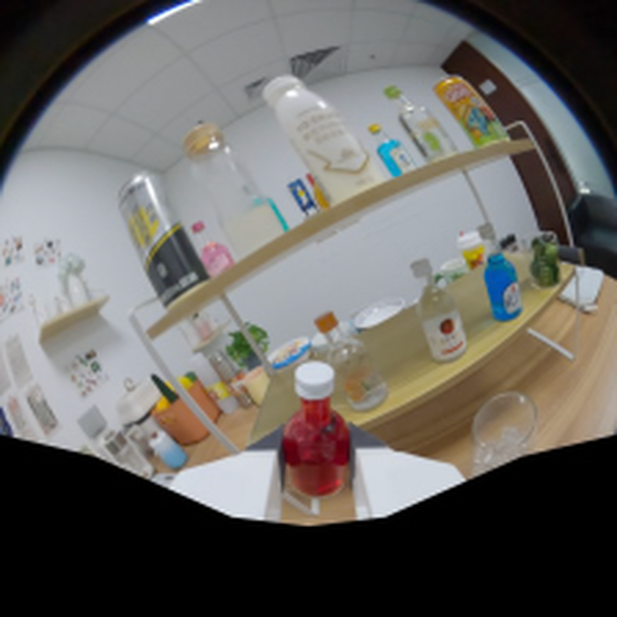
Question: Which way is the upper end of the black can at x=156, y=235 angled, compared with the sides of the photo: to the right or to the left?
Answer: to the left

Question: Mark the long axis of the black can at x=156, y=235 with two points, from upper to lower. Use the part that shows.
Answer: x=133, y=177 and x=186, y=292

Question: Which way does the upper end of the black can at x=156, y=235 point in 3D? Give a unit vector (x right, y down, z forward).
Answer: [-0.49, -0.85, -0.19]

